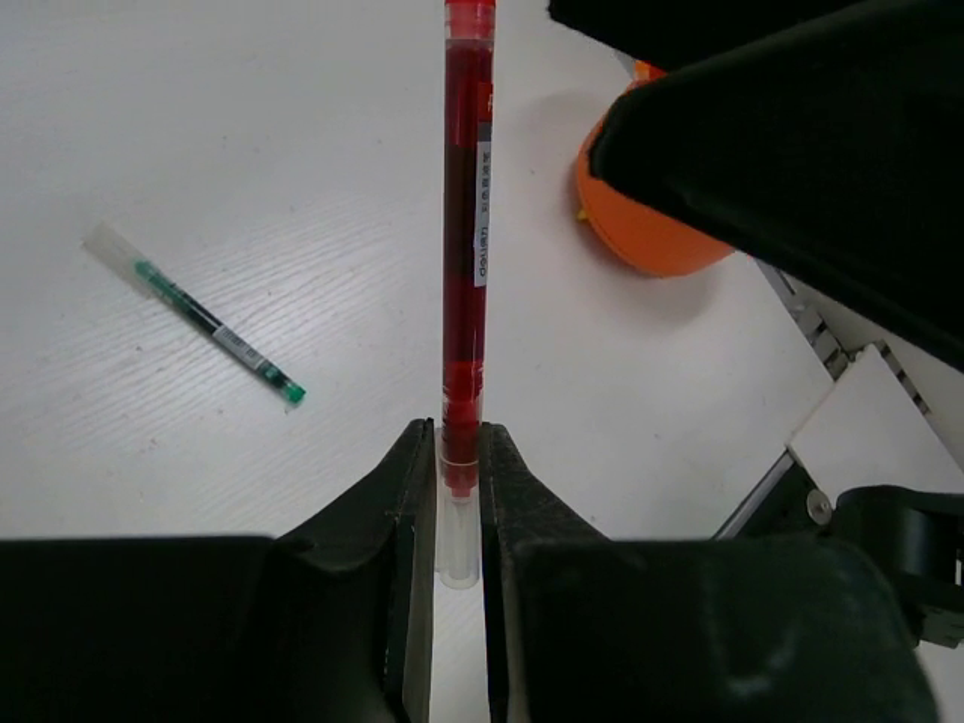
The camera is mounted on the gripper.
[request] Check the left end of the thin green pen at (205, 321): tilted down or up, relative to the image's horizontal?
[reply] up
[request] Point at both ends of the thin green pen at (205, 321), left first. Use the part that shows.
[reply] (92, 232) and (302, 398)
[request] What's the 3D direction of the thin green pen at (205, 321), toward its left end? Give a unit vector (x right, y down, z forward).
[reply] (-0.77, -0.63, -0.10)
